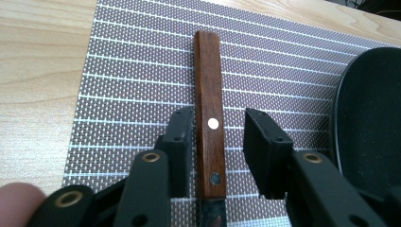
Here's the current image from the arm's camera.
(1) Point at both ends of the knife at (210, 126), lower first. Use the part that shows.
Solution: (214, 226) and (207, 31)
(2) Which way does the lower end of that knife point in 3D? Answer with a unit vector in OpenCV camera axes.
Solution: [0.02, 0.93, -0.36]
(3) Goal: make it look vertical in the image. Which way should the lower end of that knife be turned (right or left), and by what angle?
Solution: Turn it left by 2°.
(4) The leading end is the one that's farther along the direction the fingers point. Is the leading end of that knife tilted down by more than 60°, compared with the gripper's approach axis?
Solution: No.
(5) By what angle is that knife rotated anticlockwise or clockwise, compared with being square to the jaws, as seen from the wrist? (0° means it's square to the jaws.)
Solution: Anticlockwise by 1°.
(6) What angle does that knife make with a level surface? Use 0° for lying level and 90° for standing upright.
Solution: 1°.
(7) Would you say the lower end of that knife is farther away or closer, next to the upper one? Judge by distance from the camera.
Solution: Closer.
